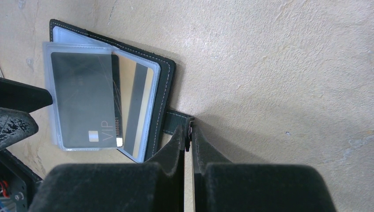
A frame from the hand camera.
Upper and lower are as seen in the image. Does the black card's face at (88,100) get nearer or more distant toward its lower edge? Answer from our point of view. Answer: more distant
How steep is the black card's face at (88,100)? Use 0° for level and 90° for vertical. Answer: 35°
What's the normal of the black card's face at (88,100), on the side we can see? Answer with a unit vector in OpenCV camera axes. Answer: (0.15, 0.24, -0.96)
